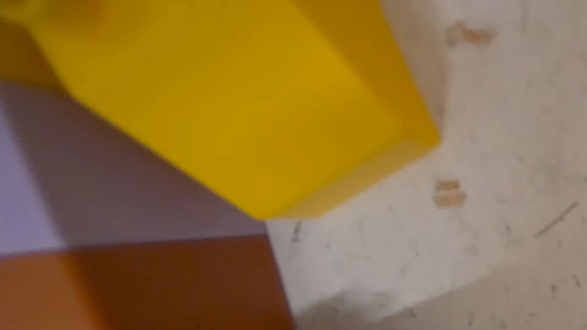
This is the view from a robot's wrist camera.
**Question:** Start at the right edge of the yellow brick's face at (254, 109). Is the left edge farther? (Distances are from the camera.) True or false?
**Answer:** True.

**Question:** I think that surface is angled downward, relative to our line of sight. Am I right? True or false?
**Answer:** True.

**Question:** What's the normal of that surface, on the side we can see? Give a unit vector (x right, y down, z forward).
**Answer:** x=-0.20, y=0.50, z=-0.84

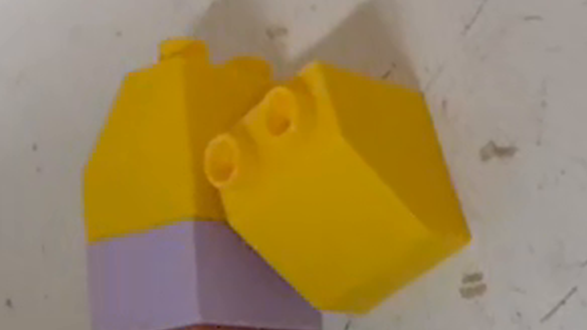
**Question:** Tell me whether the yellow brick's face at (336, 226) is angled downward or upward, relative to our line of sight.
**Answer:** Down.

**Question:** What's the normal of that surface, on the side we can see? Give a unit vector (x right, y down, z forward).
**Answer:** x=-0.29, y=0.56, z=-0.77

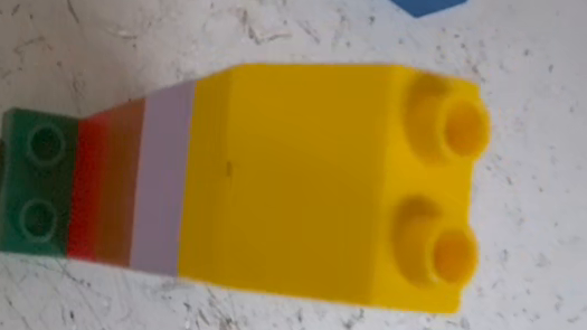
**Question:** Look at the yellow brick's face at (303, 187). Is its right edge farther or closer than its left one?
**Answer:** Closer.

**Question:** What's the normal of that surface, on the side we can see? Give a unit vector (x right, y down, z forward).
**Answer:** x=-0.42, y=-0.15, z=-0.90

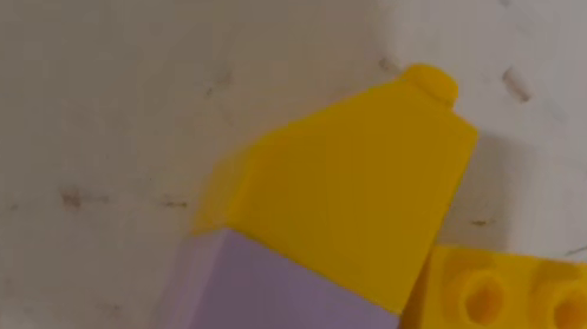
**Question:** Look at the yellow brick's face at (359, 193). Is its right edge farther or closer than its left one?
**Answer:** Farther.

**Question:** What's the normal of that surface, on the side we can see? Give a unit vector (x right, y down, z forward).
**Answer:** x=0.30, y=-0.11, z=-0.95

